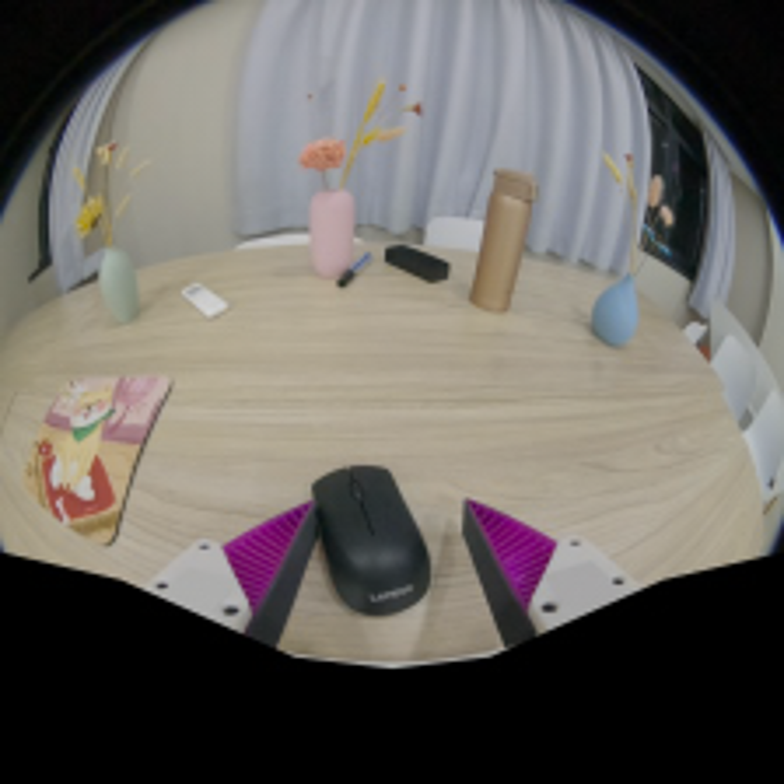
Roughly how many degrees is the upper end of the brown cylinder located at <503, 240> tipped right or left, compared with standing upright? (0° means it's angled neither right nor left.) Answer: 1° left
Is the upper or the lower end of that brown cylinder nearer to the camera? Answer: upper
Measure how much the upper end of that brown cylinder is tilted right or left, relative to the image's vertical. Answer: 12° right
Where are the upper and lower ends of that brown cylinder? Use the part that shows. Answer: <515, 172> and <487, 309>
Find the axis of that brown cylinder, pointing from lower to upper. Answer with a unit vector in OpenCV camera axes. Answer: [0.07, -0.74, -0.67]
